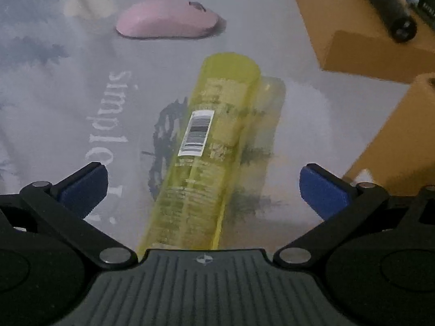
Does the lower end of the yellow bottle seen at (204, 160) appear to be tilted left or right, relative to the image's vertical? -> Left.
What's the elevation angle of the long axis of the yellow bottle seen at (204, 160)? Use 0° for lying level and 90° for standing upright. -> 5°.
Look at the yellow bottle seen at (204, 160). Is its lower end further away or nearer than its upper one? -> Nearer.
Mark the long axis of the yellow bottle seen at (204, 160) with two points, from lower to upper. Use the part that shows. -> (171, 265) and (235, 53)
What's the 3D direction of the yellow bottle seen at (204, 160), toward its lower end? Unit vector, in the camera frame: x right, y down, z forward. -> x=-0.22, y=0.84, z=-0.49
